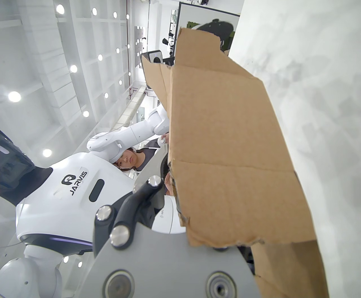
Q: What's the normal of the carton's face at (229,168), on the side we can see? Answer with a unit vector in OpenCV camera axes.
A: x=0.13, y=-0.40, z=-0.90
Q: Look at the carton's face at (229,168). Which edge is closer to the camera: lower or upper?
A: lower
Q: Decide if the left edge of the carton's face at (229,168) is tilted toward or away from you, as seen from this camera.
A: toward
